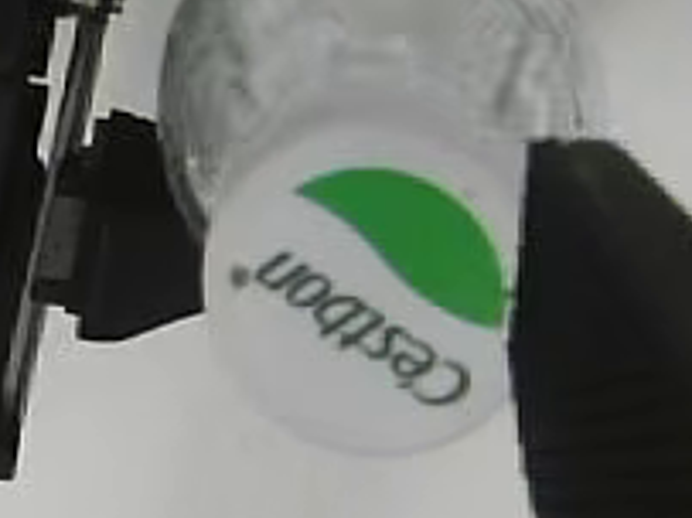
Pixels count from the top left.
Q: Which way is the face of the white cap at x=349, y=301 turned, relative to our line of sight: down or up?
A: down
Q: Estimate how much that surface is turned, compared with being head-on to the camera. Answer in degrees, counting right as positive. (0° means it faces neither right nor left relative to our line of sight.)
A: -4
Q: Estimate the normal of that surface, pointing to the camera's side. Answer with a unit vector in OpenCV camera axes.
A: (-0.07, 0.33, -0.94)
